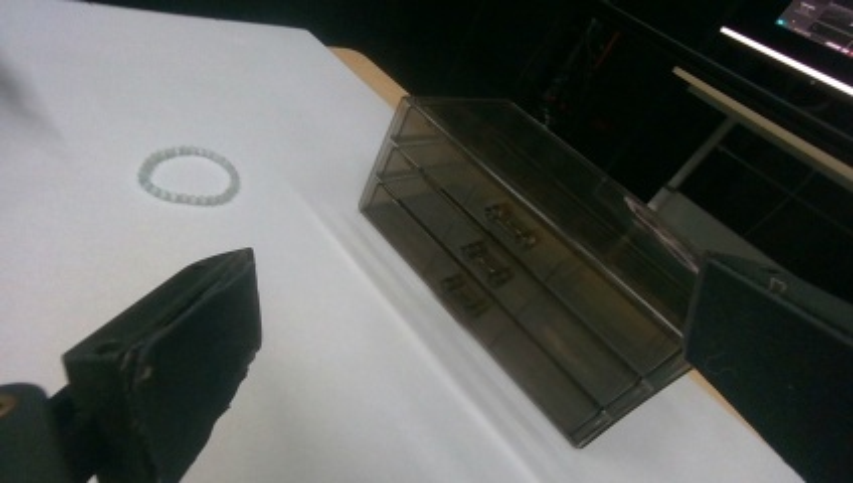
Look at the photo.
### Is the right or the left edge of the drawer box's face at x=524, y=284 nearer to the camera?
The right edge

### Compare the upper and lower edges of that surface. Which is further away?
The lower edge

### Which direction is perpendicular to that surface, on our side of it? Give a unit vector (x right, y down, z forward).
[-0.66, 0.22, -0.72]

